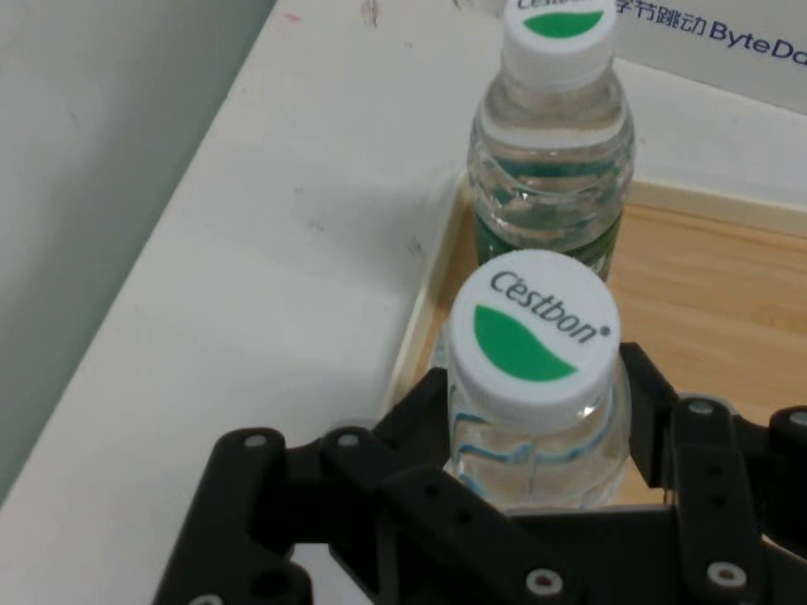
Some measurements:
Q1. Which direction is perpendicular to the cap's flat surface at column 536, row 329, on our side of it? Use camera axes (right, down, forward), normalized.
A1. (-0.14, -0.59, -0.80)

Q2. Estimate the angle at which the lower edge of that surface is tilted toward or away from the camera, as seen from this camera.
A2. 34° toward

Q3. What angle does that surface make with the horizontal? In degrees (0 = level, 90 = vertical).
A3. 13°

